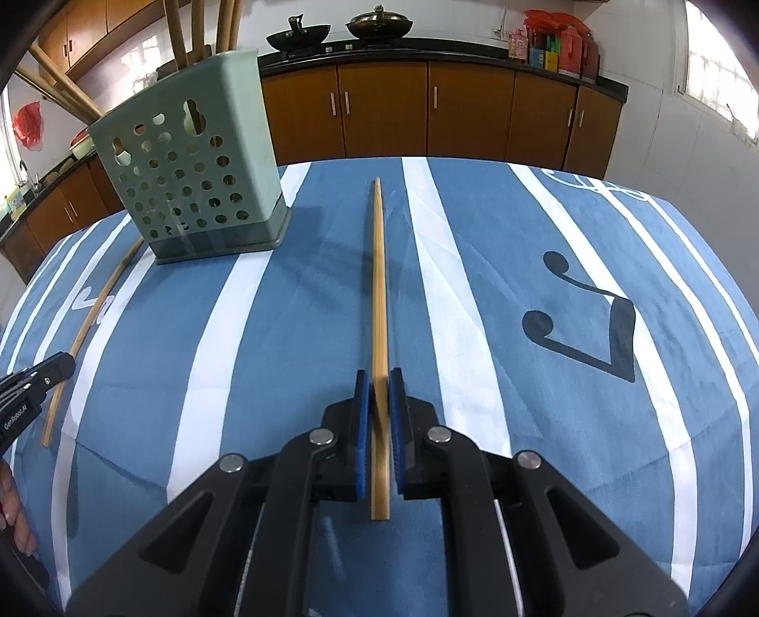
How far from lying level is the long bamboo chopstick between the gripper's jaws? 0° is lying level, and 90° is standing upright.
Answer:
1°
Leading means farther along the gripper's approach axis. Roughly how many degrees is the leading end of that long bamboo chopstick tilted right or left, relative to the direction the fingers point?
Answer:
0°
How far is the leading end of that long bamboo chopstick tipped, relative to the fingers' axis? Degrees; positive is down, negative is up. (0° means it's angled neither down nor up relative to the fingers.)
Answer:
-34
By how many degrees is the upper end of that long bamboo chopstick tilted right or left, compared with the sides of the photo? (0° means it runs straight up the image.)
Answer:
1° left
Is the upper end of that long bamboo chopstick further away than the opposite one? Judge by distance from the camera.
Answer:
yes
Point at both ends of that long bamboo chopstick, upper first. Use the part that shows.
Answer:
(377,177) and (381,520)
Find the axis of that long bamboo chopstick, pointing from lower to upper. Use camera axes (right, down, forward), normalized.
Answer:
x=-0.01, y=-0.75, z=0.66
